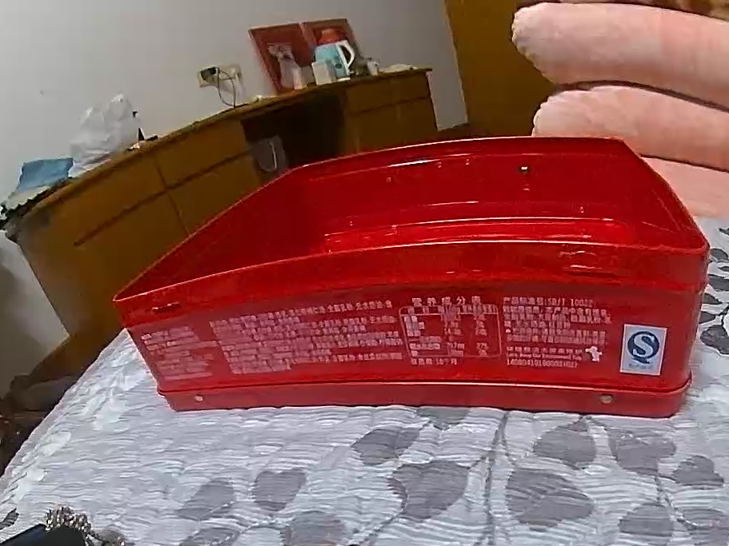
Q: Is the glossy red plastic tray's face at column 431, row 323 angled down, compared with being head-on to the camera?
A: yes
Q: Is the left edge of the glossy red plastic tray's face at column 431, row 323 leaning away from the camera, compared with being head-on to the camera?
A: yes
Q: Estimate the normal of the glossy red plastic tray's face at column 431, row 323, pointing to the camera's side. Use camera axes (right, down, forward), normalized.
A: x=-0.30, y=0.42, z=-0.86
